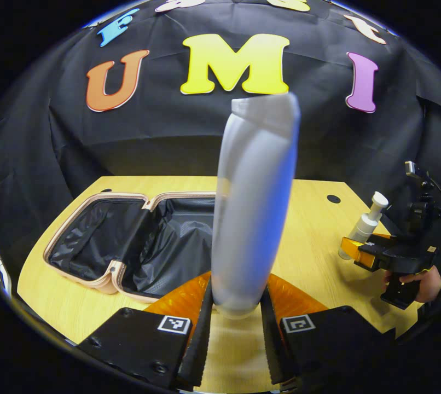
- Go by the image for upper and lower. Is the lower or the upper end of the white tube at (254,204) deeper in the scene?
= lower
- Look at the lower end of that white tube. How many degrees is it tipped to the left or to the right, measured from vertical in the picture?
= 11° left
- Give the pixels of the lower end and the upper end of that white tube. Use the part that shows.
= (228,317) and (273,90)
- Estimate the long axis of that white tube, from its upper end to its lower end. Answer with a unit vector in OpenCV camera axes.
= x=-0.11, y=0.95, z=0.29
